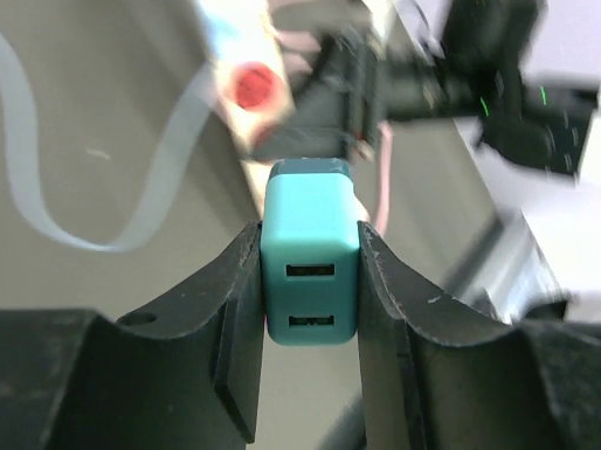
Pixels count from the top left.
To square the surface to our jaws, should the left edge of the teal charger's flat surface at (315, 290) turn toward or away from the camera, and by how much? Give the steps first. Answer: Normal (right, down, forward): x=-0.01, y=0.49, z=-0.87
Line between the fingertips: x=1.00, y=0.00, z=-0.04
Result: turn it away from the camera by 1°
